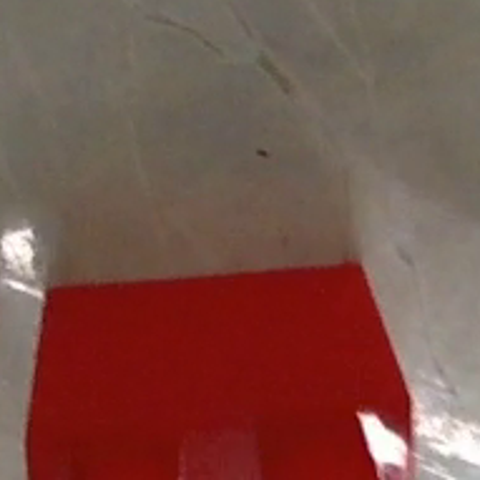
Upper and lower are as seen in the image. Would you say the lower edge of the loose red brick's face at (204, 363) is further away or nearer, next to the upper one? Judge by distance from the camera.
nearer
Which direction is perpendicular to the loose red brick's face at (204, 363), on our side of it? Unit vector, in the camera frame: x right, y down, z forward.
x=0.00, y=-0.83, z=-0.56
